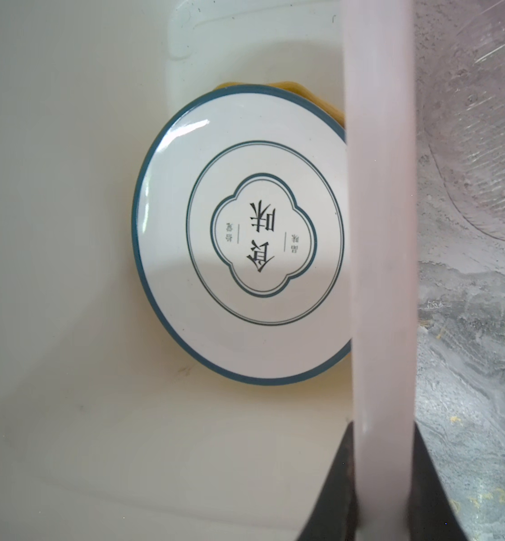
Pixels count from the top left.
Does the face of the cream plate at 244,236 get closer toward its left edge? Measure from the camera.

no

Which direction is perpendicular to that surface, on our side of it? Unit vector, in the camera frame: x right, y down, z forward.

(-0.56, 0.17, -0.81)

